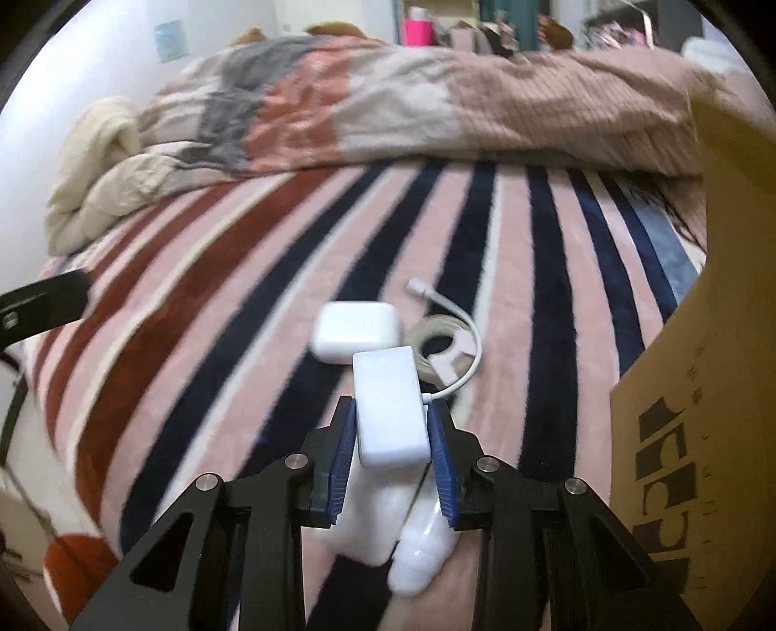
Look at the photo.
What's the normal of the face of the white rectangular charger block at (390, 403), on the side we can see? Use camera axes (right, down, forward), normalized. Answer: [-0.06, -0.67, -0.74]
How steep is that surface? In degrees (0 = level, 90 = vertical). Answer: 2 degrees
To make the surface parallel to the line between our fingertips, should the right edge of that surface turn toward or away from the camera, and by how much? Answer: turn it 4 degrees away from the camera
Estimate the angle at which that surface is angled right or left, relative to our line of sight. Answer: 4 degrees left
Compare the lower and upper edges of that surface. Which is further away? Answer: upper
